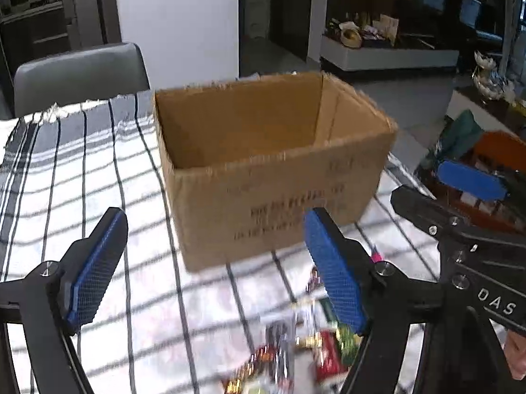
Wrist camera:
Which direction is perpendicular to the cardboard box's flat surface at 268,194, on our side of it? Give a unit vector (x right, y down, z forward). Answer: (0.37, 0.71, -0.61)
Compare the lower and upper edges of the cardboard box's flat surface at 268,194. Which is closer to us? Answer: The upper edge
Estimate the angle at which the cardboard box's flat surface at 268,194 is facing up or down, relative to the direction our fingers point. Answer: Down by 20°
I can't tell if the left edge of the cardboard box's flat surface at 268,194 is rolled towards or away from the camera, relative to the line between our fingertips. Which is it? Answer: Towards the camera
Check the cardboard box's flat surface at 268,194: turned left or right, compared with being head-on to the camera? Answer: Right
